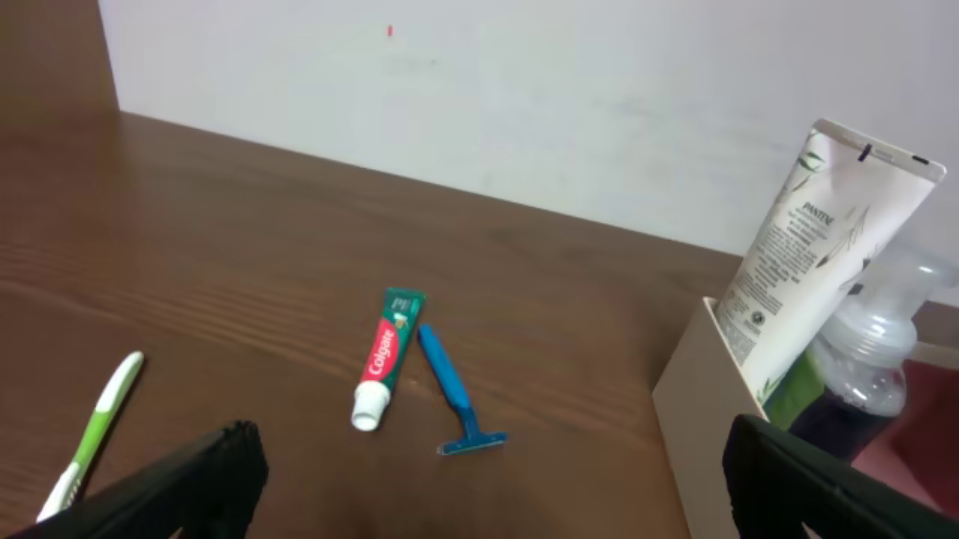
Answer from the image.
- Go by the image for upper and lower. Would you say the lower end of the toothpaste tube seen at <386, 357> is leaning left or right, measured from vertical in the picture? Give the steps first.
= Ends: lower <362, 430>; upper <408, 288>
Result: Left.
